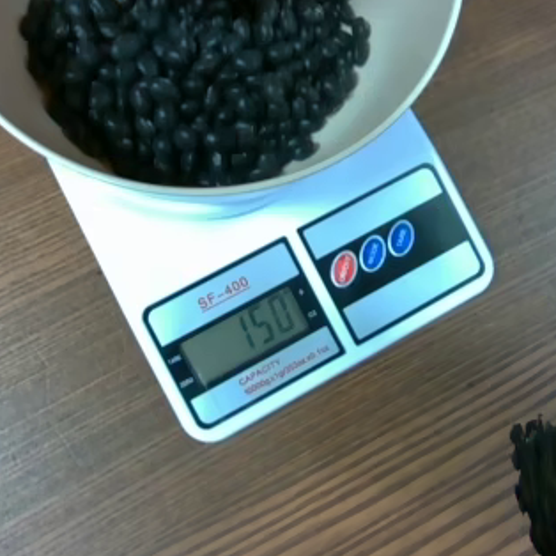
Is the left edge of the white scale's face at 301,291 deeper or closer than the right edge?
Closer
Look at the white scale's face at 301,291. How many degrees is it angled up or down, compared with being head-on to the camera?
0 degrees
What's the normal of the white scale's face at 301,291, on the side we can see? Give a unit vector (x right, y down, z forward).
(0.13, -0.03, -0.99)
